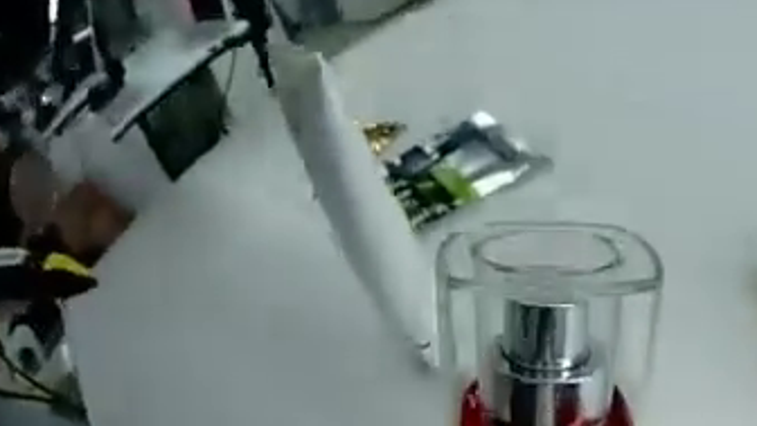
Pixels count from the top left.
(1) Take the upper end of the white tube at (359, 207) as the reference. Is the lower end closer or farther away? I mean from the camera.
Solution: farther away
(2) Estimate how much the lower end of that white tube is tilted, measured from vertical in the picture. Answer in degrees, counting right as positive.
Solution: 26
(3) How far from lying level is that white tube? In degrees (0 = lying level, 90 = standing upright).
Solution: 89 deg
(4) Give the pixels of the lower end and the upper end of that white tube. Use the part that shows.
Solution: (438, 357) and (292, 52)
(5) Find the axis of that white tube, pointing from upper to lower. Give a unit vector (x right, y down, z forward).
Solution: (0.35, 0.74, 0.58)
